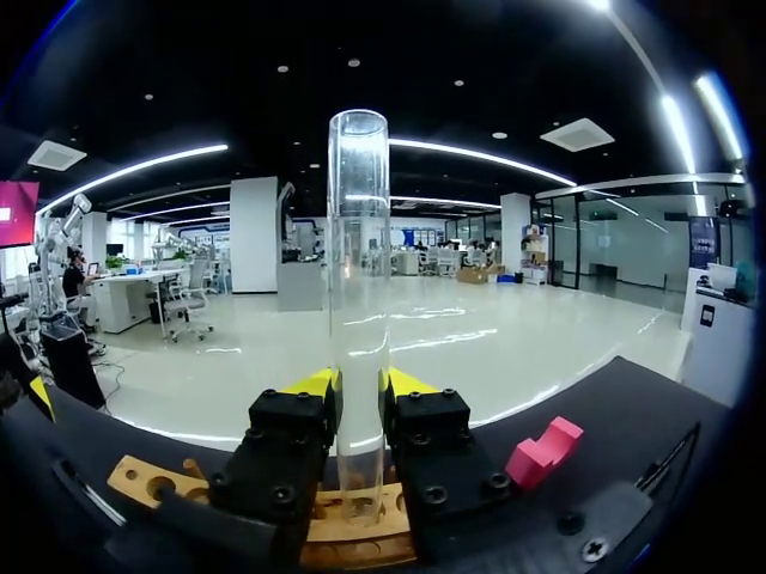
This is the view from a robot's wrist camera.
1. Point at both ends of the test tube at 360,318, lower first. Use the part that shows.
362,523 and 362,110
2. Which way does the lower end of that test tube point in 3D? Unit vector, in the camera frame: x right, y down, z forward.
x=-0.01, y=1.00, z=0.06
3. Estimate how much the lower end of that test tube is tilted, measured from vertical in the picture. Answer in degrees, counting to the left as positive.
0
